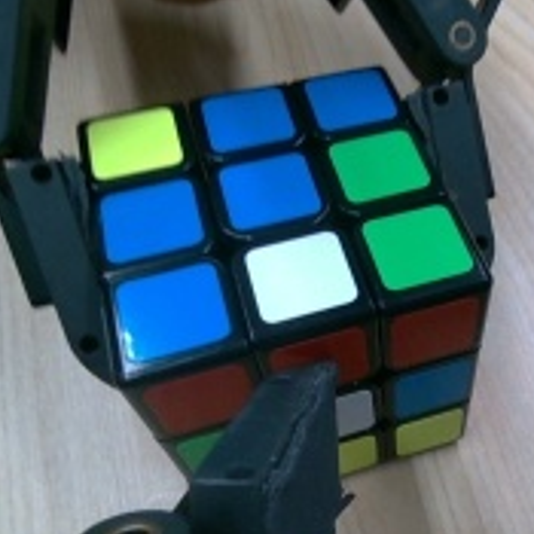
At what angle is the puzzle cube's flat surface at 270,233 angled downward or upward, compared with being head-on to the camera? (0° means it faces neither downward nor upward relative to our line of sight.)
40 degrees up
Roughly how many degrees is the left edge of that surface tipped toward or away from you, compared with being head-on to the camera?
11 degrees away
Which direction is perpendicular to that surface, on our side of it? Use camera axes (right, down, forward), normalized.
[-0.15, -0.60, -0.79]
